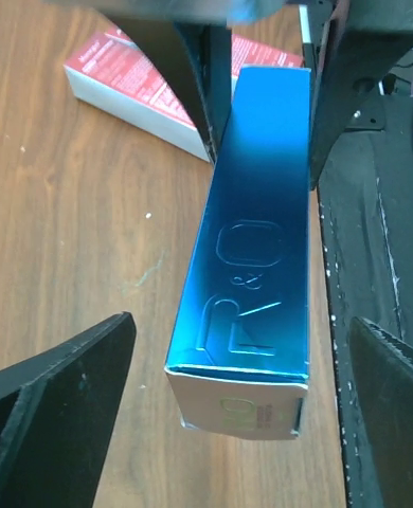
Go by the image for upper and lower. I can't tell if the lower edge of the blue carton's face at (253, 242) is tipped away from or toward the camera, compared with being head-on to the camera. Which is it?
toward the camera
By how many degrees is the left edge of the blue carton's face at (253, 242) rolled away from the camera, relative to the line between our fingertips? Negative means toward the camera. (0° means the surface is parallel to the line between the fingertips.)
2
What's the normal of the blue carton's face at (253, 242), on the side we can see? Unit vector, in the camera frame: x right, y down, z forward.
[-0.12, -0.66, -0.75]
